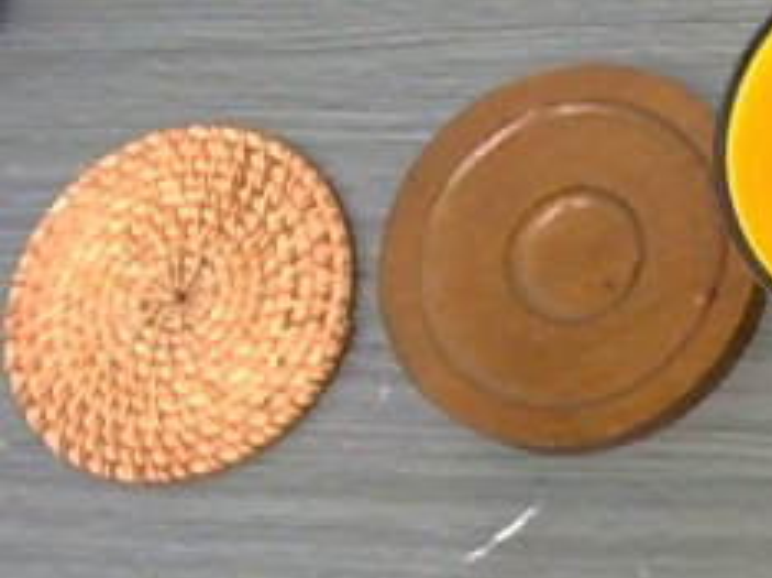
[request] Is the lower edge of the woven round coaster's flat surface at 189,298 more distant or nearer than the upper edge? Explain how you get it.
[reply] Normal (right, down, forward): (-0.52, -0.32, -0.80)
Result: nearer
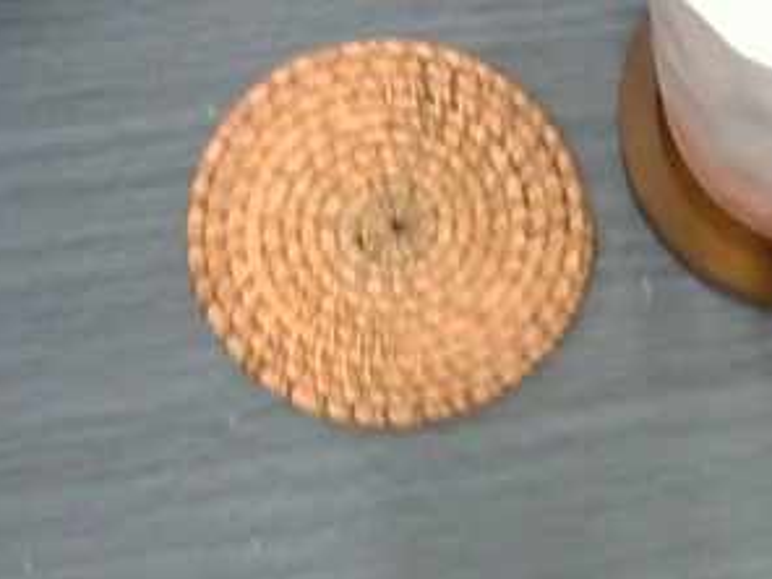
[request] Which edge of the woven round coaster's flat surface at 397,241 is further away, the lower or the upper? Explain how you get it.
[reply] Normal (right, down, forward): (-0.29, -0.34, -0.89)
Result: upper
